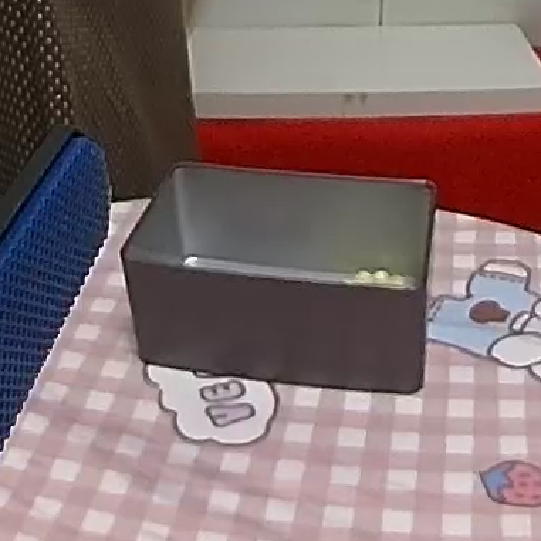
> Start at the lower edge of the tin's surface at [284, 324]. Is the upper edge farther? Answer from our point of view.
Nope
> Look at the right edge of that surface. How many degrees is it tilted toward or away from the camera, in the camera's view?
15° toward
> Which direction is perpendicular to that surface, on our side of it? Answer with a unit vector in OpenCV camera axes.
(-0.22, 0.59, -0.78)
